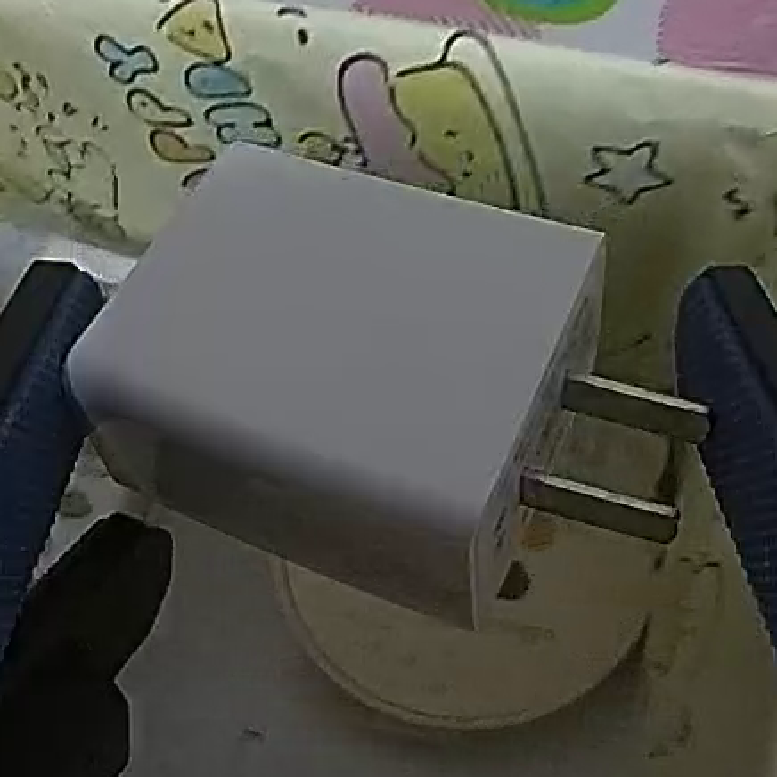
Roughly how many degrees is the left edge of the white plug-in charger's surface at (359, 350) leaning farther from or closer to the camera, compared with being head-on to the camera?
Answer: 8 degrees farther.
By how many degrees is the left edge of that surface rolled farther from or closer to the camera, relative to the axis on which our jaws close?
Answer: 6 degrees farther.
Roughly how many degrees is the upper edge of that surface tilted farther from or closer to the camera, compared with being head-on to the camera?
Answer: 33 degrees farther.
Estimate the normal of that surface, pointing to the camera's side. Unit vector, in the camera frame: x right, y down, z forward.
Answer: [-0.09, -0.51, -0.86]
